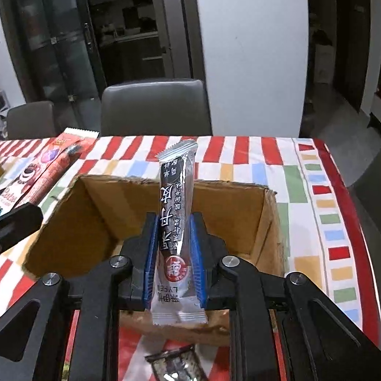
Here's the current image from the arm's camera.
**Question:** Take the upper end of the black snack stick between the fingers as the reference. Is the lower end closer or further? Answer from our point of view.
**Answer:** Closer.

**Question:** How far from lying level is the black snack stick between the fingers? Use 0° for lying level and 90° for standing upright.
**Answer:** 25°.

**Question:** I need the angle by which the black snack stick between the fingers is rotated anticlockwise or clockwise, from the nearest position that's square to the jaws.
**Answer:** 1° clockwise.

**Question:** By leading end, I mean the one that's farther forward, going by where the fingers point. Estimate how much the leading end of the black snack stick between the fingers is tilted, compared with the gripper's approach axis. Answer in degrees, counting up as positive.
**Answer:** 48

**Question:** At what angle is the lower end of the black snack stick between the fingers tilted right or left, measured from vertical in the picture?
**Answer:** 0°.

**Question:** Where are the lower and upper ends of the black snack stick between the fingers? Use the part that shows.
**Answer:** [175, 324] and [176, 139]

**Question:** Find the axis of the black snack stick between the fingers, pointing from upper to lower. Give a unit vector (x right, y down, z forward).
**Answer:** [0.02, 0.94, -0.33]

